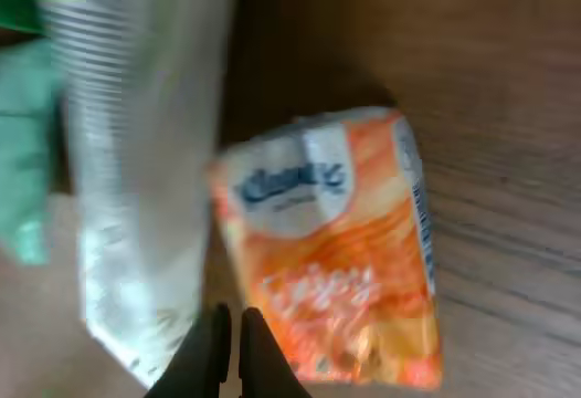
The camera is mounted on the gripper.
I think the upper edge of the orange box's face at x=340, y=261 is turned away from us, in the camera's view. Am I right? no
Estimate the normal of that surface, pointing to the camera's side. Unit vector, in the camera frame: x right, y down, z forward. x=-0.09, y=0.23, z=-0.97
